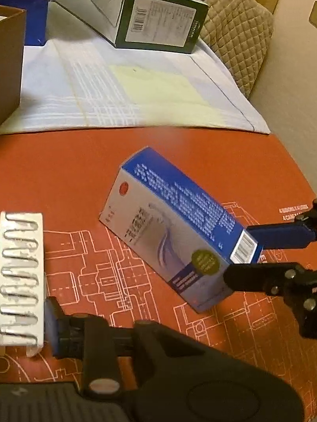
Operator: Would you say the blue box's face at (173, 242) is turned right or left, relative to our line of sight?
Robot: Left
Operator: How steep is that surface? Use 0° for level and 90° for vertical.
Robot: 89 degrees
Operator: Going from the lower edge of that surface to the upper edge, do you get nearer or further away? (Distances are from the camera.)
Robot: Nearer
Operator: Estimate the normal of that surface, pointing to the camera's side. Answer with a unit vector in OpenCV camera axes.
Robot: x=-0.50, y=0.51, z=-0.70
